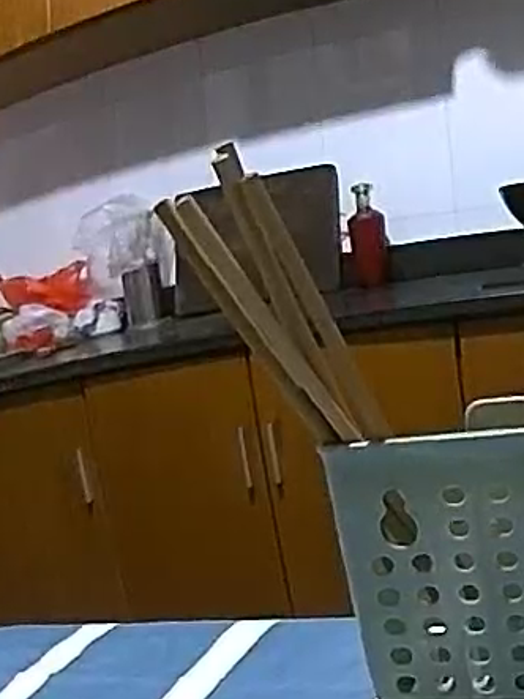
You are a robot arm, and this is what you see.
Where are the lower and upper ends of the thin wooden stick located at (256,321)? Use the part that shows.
(346,447) and (169,195)
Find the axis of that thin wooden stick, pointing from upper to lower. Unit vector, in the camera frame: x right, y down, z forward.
x=0.56, y=0.76, z=0.31
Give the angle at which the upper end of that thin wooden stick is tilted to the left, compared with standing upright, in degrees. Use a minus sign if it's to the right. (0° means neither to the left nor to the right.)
27
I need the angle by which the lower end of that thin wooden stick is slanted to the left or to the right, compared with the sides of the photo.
35° to the right
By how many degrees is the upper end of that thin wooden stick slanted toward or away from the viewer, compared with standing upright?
16° toward the viewer
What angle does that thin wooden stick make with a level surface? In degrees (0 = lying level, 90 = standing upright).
60°
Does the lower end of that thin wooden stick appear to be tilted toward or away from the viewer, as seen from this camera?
Away from the viewer
